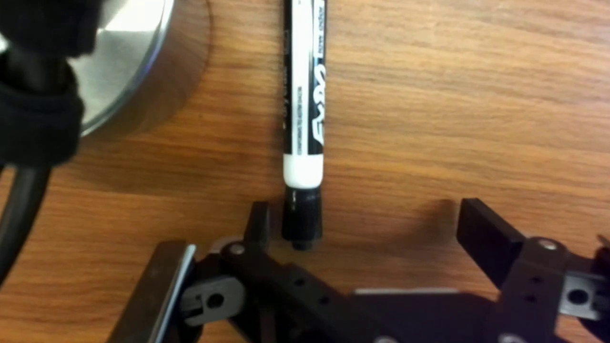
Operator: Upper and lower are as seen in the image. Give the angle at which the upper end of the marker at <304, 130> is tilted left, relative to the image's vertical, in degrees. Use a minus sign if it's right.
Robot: -1
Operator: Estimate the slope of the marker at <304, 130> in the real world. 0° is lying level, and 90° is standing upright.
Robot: 3°.
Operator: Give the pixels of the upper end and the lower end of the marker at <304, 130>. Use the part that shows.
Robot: <306, 0> and <302, 249>
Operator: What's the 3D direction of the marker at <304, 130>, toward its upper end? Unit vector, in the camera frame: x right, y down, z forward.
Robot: (0.02, -0.98, -0.21)
